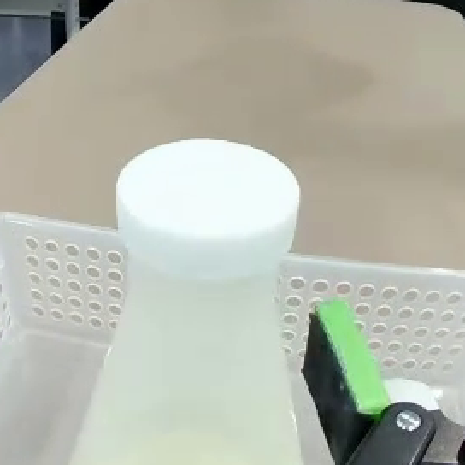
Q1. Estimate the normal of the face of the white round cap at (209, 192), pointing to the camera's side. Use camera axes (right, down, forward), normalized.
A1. x=0.05, y=-0.78, z=-0.62

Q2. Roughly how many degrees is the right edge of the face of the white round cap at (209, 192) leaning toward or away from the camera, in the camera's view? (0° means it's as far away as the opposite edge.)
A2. 3 degrees away.

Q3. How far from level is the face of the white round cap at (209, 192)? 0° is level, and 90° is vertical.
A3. 2 degrees.

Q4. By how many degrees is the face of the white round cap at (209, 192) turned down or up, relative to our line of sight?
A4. 55 degrees up.

